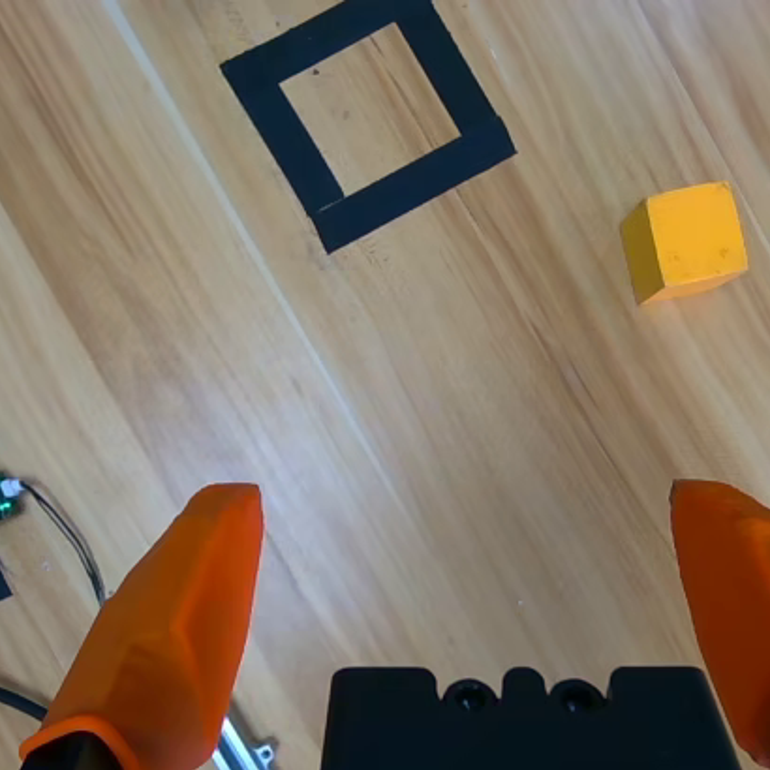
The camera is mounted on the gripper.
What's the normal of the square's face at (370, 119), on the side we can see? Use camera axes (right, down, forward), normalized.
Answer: (-0.02, -0.10, -0.99)
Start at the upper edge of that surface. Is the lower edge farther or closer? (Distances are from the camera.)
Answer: Closer.
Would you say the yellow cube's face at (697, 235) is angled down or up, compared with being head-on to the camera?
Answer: Up.
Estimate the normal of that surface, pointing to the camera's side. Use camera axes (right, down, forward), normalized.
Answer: (-0.02, -0.09, -1.00)
